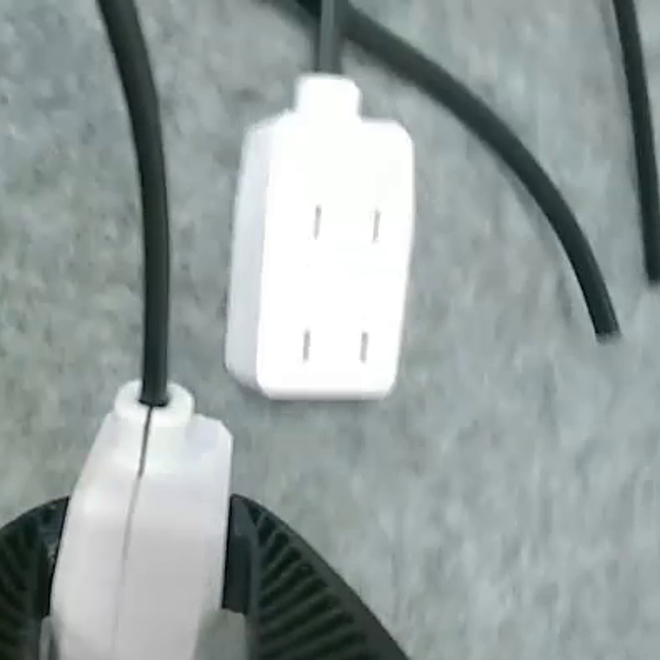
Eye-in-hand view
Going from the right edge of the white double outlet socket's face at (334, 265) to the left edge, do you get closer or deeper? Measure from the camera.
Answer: Closer
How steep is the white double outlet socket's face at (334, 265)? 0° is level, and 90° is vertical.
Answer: 8°
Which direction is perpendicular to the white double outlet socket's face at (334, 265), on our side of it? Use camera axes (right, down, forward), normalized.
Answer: x=0.37, y=0.08, z=-0.92
